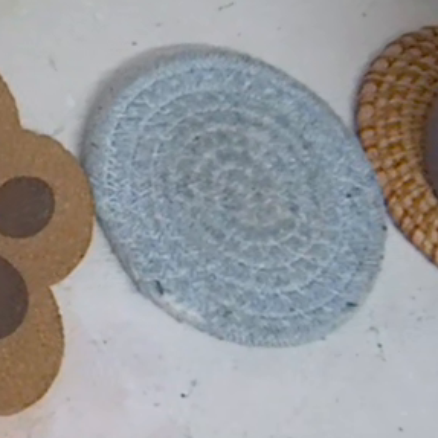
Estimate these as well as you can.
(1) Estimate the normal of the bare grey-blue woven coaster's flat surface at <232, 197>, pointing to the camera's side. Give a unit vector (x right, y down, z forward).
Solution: [0.43, -0.42, -0.80]
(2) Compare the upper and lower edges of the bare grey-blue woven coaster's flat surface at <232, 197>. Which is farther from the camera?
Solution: The upper edge
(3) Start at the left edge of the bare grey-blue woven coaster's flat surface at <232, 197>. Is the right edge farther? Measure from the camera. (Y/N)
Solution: Y
